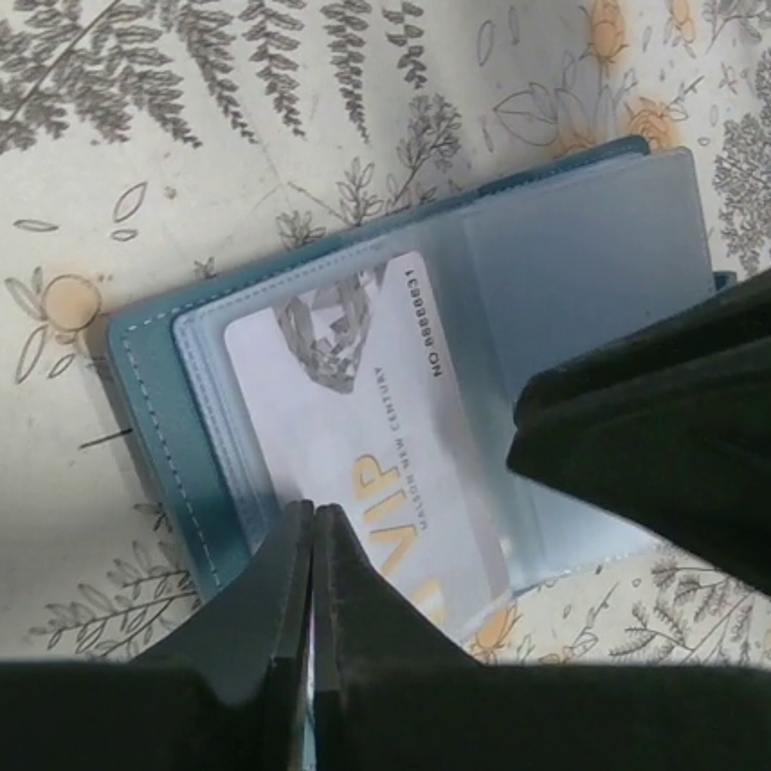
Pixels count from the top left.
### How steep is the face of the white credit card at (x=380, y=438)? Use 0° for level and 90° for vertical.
2 degrees

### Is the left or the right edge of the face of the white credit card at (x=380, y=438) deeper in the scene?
the right edge

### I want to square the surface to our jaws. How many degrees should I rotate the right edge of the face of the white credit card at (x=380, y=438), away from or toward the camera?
turn it 35 degrees toward the camera

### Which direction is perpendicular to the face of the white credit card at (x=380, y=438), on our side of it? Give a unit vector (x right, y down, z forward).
(0.64, 0.01, -0.77)

